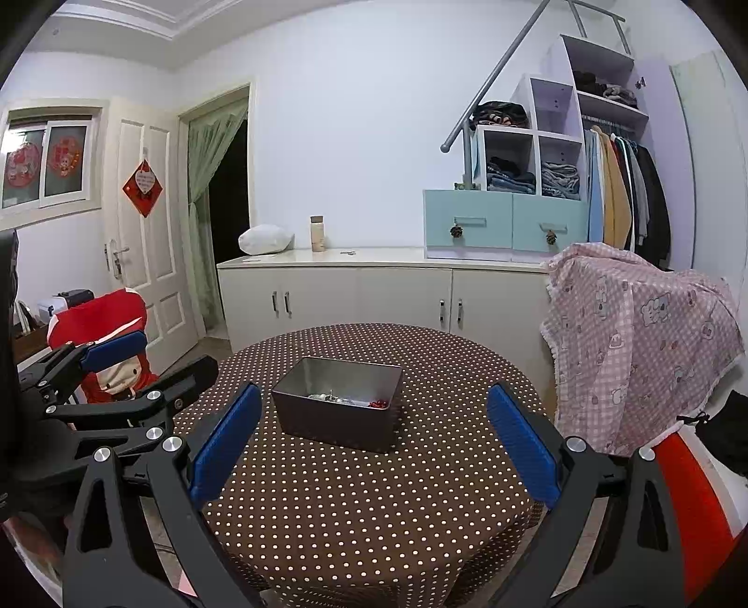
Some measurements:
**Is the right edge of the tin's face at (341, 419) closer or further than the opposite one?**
closer

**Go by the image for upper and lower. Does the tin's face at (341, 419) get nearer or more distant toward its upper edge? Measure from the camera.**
nearer

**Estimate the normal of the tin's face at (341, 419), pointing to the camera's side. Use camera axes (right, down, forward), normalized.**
x=-0.24, y=0.29, z=-0.93

